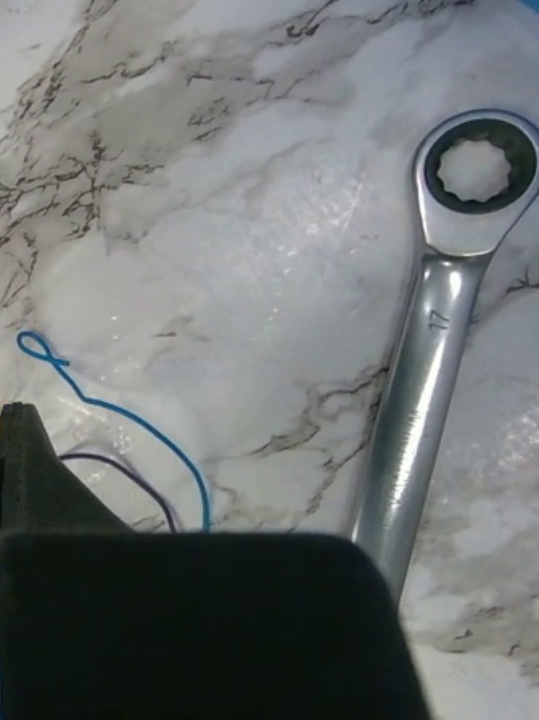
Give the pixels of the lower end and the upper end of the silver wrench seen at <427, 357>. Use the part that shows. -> <366, 588> and <491, 110>
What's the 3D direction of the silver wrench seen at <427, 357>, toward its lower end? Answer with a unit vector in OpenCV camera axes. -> [-0.22, 0.97, 0.08]
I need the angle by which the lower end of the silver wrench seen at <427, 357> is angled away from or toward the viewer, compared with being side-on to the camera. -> Away by 2°
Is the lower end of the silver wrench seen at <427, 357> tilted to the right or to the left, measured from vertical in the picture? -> Left
